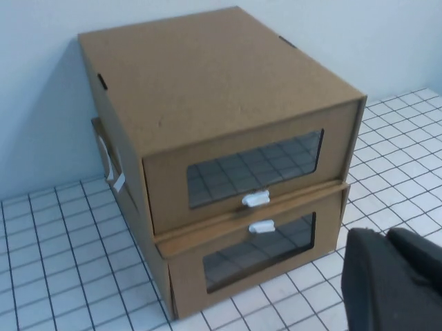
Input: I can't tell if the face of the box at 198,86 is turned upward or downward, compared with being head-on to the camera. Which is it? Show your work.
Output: Normal (right, down, forward): x=0.00, y=-0.76, z=-0.64
Result: up
